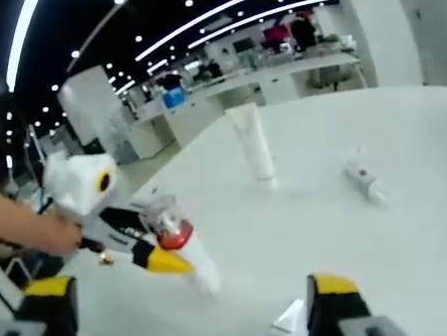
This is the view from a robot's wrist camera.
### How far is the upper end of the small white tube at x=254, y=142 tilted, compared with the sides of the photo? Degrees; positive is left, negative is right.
20

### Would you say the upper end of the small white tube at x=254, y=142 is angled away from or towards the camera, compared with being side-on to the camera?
towards

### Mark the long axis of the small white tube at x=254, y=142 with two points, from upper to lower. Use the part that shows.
x=239, y=105 and x=267, y=180

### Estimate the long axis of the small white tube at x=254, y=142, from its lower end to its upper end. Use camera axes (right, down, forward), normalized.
(-0.37, -0.85, -0.39)

